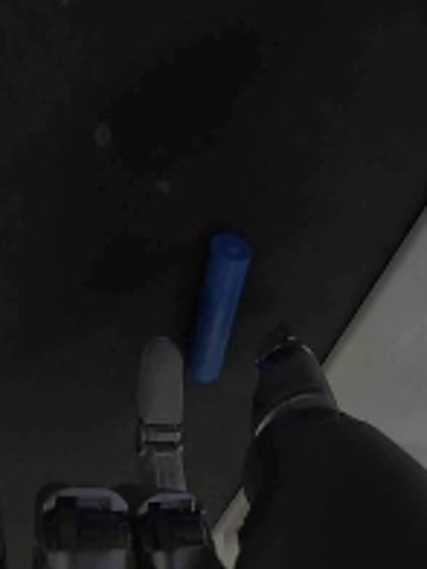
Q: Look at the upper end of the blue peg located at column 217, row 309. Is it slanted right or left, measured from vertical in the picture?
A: right
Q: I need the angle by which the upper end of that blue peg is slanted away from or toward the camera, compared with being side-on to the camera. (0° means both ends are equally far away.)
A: toward by 35 degrees
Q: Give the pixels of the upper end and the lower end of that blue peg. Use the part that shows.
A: column 234, row 235 and column 201, row 382
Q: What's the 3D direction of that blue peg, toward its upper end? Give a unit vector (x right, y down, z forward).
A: [0.21, -0.82, -0.53]
